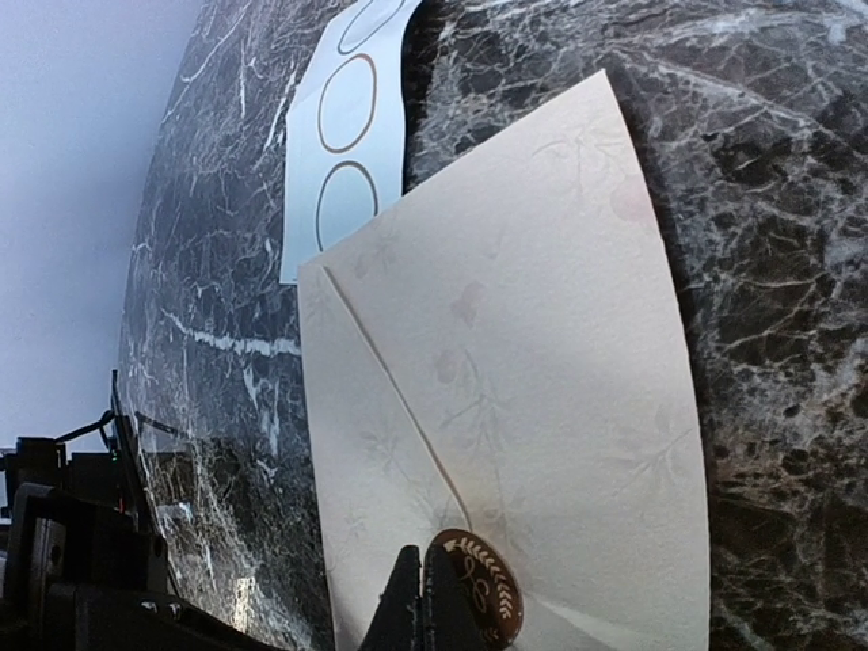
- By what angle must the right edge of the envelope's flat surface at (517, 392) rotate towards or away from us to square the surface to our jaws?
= Turn it 46 degrees away from us
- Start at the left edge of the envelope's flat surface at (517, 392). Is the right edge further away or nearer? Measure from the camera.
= Nearer
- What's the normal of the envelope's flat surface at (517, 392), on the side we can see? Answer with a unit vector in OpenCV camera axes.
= [-0.71, -0.08, -0.70]
